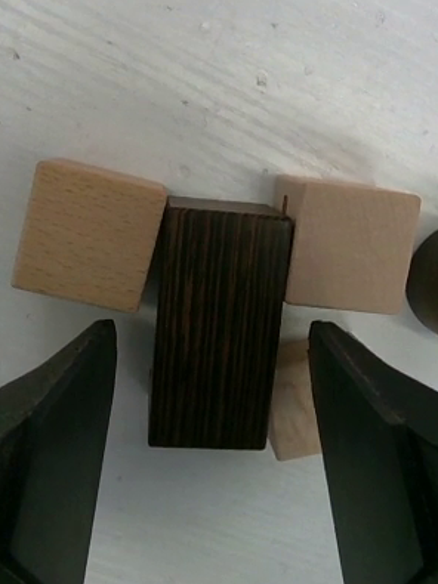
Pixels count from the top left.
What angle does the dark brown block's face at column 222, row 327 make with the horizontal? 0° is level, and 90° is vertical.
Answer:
4°
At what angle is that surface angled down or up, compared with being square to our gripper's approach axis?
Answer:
up by 41°
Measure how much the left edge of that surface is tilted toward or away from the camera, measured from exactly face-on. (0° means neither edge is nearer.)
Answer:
toward by 7°
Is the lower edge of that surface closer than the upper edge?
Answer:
no
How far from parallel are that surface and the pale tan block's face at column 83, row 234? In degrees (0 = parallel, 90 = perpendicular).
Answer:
5°
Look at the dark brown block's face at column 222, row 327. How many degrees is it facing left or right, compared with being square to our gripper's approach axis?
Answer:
right by 9°
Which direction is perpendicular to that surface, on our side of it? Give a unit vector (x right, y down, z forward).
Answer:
(0.11, 0.22, -0.97)
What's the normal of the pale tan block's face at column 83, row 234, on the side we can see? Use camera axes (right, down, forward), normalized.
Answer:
(0.19, 0.26, -0.95)
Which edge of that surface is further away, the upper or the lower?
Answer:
lower
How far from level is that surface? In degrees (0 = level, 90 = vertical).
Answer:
4°
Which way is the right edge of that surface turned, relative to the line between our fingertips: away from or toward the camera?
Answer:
away
